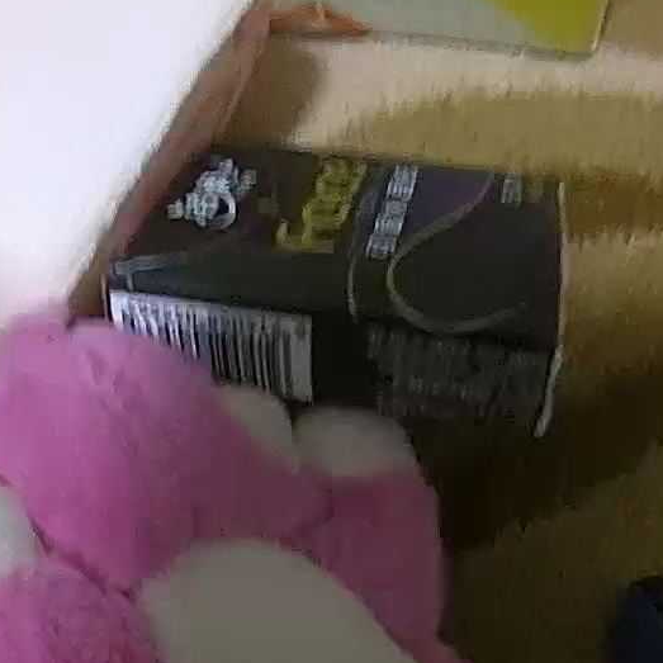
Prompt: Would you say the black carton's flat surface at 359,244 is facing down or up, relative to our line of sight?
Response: Up

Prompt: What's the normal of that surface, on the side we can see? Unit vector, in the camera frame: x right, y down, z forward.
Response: x=0.01, y=-0.66, z=-0.75

